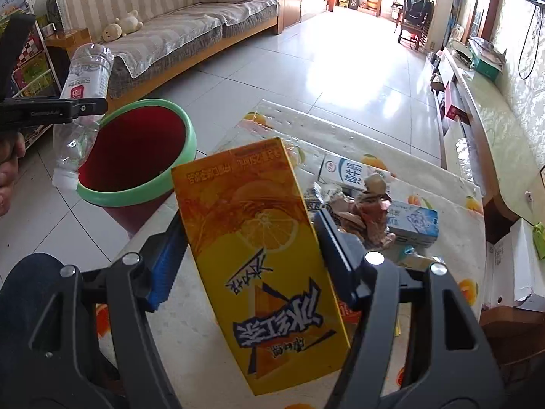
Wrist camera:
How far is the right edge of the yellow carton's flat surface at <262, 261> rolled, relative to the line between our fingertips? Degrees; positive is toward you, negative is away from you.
6
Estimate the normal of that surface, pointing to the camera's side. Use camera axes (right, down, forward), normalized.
(-0.01, -0.18, -0.98)
